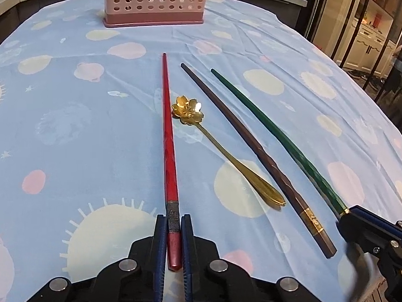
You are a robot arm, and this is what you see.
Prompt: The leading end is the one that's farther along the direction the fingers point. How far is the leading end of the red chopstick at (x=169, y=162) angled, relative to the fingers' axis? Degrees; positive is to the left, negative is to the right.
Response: 4

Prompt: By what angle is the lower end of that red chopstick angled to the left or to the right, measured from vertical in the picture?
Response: 3° right

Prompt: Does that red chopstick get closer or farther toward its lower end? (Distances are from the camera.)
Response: closer

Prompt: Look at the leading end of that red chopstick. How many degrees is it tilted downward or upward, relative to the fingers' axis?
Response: 36° up

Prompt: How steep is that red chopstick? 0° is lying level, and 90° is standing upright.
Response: 0°

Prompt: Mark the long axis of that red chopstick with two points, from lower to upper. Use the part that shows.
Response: (x=176, y=270) and (x=164, y=53)

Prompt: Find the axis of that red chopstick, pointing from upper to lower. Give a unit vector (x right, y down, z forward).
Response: [0.13, 0.75, -0.64]

